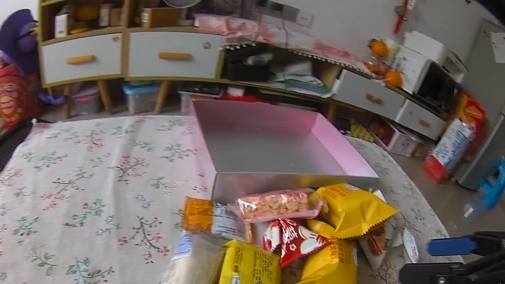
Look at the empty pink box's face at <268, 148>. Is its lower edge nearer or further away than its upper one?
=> Nearer.
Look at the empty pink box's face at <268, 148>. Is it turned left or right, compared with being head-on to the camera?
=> Right.
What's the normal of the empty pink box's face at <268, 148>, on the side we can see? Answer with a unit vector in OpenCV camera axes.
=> (0.24, -0.83, -0.50)
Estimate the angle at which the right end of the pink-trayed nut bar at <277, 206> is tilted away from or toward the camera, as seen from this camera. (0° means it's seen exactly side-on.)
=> 1 degree toward the camera.
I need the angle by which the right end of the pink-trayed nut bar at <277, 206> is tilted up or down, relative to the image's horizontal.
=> 6 degrees up.
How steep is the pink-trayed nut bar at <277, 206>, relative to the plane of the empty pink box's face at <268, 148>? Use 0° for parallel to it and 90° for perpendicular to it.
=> 24 degrees.
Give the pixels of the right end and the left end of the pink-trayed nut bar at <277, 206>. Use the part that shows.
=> <322, 201> and <233, 211>
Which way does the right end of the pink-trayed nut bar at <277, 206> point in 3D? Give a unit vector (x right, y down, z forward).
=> (0.98, -0.15, -0.09)
